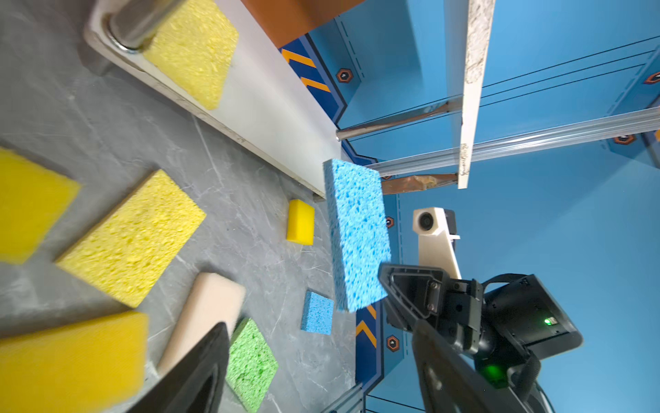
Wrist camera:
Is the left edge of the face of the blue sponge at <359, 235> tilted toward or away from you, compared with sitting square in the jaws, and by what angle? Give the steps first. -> Normal (right, down, forward): x=0.72, y=-0.17, z=-0.67
Line between the fingertips: x=1.00, y=0.00, z=0.05
Result: toward by 44 deg
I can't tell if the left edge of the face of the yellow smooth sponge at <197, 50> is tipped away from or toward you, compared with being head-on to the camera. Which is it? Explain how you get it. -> Normal (right, down, forward): x=0.89, y=-0.09, z=-0.44
Result: toward
